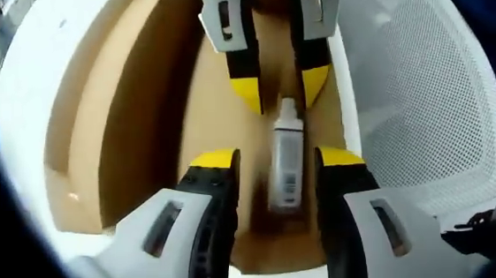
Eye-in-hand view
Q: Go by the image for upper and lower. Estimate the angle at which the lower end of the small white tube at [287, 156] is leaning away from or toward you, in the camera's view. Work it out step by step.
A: Ends: lower [284, 213]; upper [290, 97]
Axis, upper to lower (right, down, forward): x=-0.13, y=0.96, z=-0.24
Result: toward me by 11°
